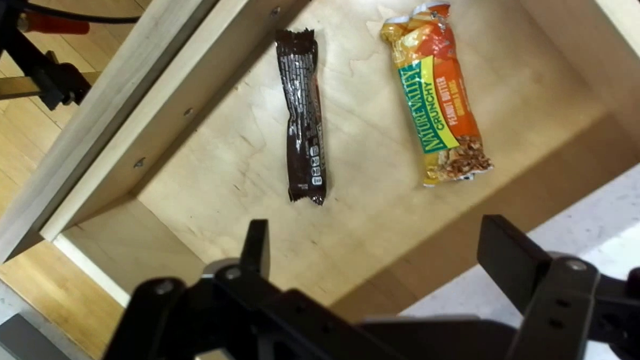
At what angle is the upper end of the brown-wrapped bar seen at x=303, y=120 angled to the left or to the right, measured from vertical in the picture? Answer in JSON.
{"direction": "left", "degrees": 4}
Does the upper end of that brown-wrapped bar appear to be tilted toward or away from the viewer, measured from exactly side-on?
Toward.
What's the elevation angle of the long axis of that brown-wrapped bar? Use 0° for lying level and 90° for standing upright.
4 degrees.
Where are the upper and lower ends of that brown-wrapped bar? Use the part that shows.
x=297, y=27 and x=308, y=206
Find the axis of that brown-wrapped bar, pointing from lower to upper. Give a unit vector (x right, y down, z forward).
[-0.04, -0.92, -0.39]
